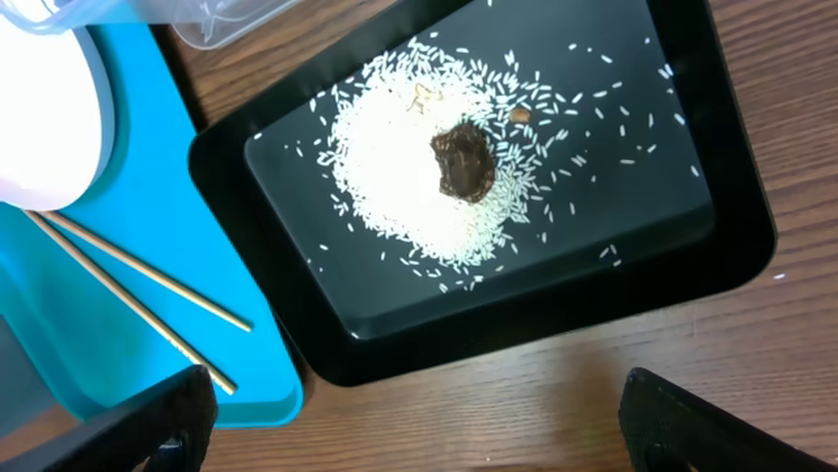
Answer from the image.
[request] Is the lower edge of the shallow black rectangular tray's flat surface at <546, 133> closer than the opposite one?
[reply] no
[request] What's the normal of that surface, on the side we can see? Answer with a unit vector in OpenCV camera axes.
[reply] [-0.25, 0.38, -0.89]
